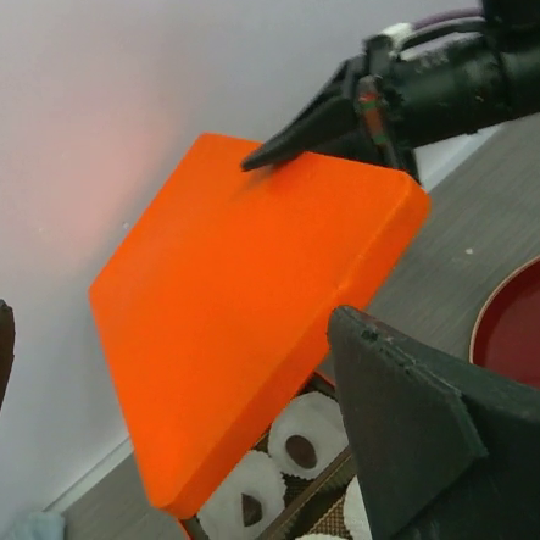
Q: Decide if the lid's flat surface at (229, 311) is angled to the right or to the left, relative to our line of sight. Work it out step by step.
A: Normal (right, down, forward): [-0.67, -0.52, -0.53]
Result: to the left
